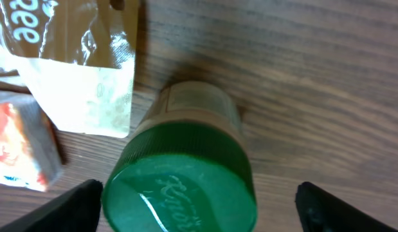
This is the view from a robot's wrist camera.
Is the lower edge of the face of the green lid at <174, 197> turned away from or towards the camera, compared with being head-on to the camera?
away
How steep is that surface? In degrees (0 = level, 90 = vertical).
5 deg
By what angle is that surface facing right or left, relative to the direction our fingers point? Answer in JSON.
{"direction": "none", "degrees": 0}
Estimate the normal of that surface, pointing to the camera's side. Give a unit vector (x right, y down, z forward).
x=-0.03, y=0.38, z=-0.93
